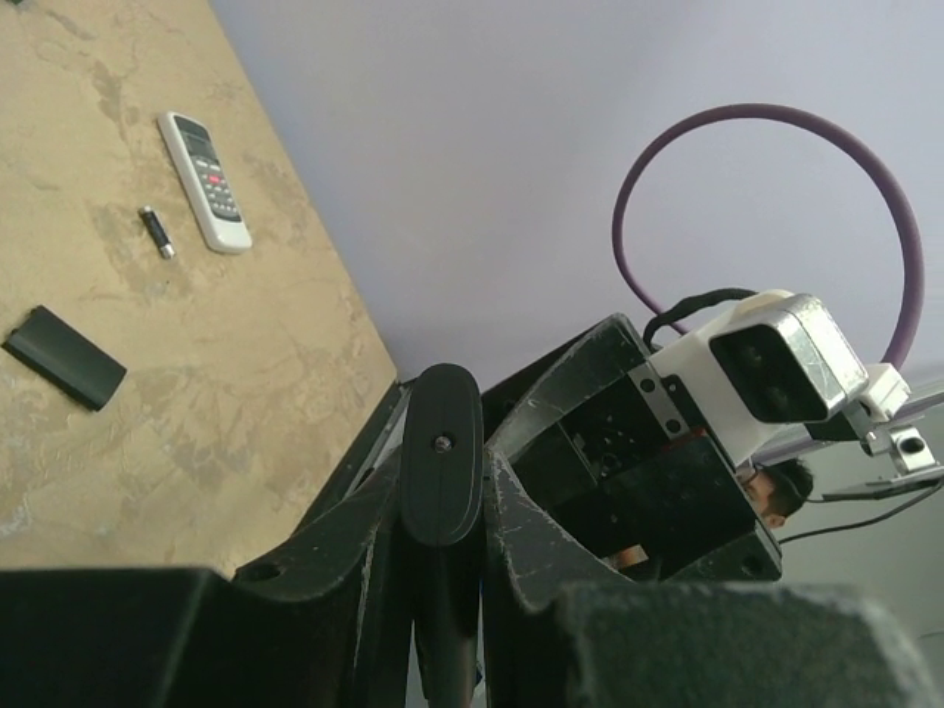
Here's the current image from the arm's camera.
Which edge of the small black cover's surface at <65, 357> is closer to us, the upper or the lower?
The lower edge
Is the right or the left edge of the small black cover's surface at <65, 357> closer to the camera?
The left edge
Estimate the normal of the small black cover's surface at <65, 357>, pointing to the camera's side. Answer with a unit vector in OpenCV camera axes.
x=0.87, y=-0.38, z=-0.31
